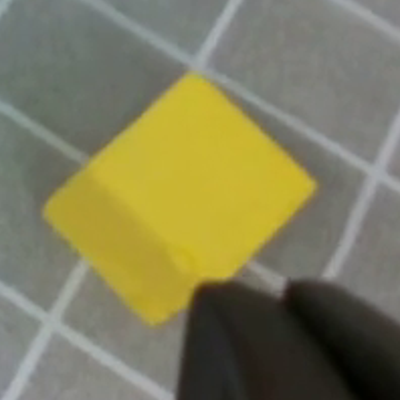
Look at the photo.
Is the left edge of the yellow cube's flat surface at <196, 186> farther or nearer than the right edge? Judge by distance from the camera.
nearer
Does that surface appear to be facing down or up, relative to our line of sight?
up
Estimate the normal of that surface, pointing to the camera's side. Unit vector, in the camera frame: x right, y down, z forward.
[0.39, -0.30, -0.87]
